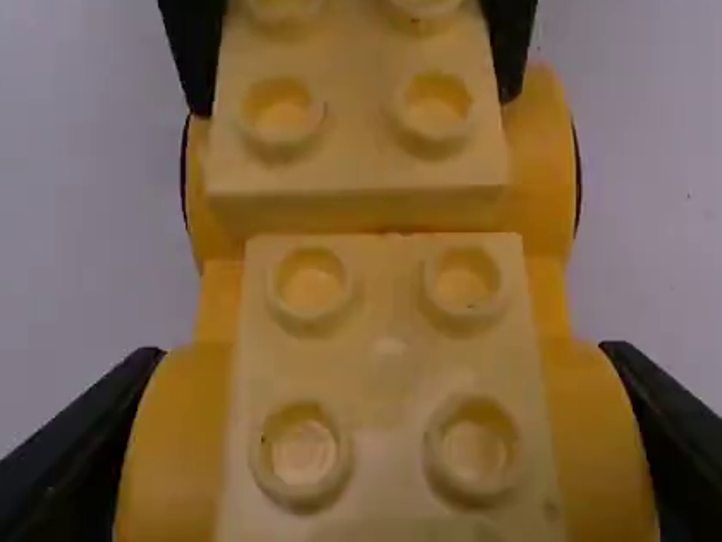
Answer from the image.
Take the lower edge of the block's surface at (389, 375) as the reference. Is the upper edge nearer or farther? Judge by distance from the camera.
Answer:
farther
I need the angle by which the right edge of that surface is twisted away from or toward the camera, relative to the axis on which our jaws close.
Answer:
away from the camera by 2 deg
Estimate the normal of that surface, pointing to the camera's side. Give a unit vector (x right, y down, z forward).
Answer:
(-0.02, -0.38, -0.92)
